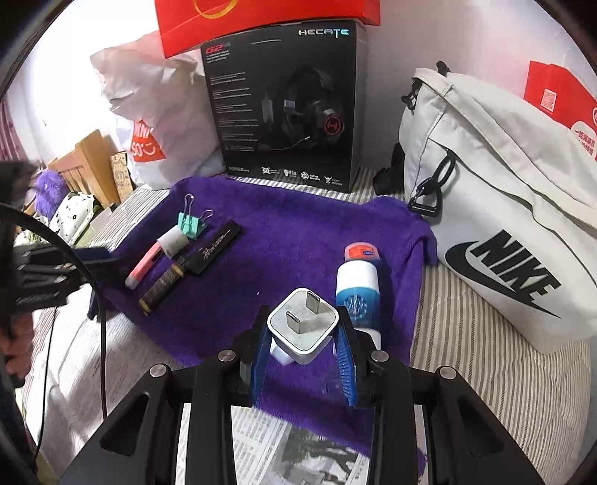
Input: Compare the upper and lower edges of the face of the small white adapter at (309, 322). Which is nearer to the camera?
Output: the lower edge
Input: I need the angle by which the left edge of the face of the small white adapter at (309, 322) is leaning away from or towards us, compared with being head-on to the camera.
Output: towards us by 4 deg
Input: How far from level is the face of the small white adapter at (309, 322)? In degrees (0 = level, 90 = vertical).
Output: 6 deg
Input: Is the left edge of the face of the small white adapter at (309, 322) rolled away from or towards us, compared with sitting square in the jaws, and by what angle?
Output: towards us by 2 deg
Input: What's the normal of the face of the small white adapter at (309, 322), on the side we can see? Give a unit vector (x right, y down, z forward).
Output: x=0.02, y=-0.61, z=-0.79
